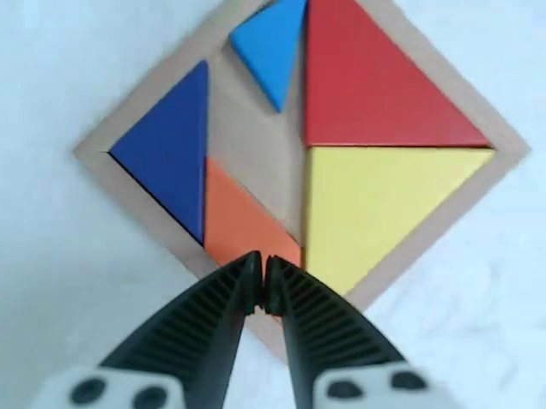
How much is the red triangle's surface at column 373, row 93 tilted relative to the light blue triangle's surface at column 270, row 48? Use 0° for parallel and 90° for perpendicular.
4°.
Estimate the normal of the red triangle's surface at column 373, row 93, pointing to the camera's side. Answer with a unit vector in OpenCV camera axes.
x=0.04, y=0.00, z=-1.00
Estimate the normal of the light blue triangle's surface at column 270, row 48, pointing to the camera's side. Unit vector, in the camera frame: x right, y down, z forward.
x=-0.02, y=0.03, z=-1.00
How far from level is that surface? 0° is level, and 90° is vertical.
3°.
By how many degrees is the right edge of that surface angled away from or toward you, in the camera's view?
2° toward me.
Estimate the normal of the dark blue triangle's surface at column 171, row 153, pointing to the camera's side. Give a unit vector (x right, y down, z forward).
x=0.02, y=0.02, z=-1.00
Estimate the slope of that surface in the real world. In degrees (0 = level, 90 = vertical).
0°.
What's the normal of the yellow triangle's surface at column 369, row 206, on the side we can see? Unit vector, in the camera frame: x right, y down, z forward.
x=0.04, y=0.02, z=-1.00
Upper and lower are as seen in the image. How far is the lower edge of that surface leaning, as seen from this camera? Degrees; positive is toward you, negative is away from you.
-2
